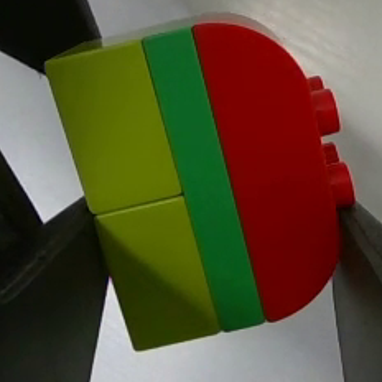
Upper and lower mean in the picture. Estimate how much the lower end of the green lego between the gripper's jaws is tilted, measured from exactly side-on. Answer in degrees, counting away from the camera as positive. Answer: 15
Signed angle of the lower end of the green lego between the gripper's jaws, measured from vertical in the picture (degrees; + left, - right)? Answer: -16
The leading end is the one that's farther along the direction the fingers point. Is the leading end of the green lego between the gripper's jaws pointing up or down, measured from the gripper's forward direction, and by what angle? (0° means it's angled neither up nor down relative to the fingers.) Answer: 52 degrees up
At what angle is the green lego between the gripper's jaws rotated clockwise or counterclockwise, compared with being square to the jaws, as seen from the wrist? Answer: 18 degrees counterclockwise
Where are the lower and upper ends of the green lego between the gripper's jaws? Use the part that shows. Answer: 247,327 and 164,32
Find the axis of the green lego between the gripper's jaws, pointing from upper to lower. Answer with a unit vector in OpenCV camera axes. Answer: x=0.27, y=0.93, z=0.26
